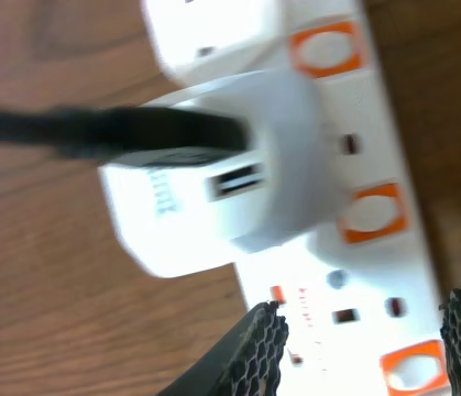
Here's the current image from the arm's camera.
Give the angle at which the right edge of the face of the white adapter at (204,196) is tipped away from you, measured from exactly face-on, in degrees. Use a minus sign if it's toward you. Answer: -36
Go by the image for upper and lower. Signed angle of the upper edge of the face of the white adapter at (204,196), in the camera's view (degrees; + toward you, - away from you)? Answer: 7
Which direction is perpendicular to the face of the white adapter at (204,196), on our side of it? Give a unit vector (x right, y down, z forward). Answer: (-0.53, 0.10, -0.84)
